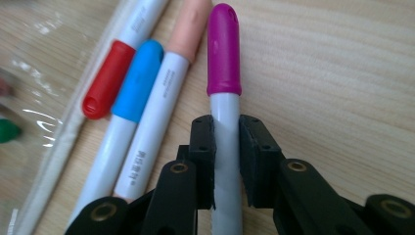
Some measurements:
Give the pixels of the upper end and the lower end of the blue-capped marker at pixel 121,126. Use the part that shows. 154,40 and 83,225
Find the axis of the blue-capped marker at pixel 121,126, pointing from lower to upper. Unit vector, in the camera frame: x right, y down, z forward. x=0.34, y=-0.94, z=0.05
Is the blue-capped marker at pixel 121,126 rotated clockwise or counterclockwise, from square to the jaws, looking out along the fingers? clockwise
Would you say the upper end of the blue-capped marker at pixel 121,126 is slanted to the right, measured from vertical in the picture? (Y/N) Y
